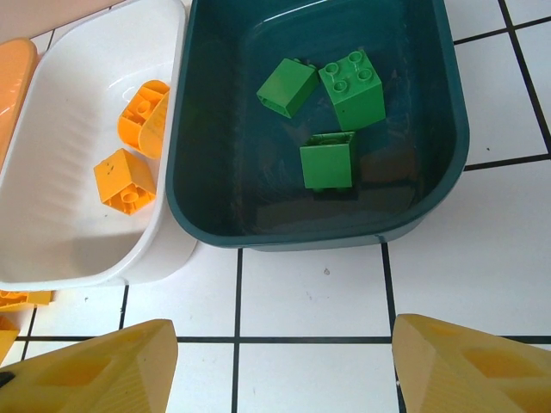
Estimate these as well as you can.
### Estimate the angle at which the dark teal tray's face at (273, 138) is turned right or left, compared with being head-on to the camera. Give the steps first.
Normal (right, down, forward): (-0.34, -0.34, -0.88)
Result: left by 23°

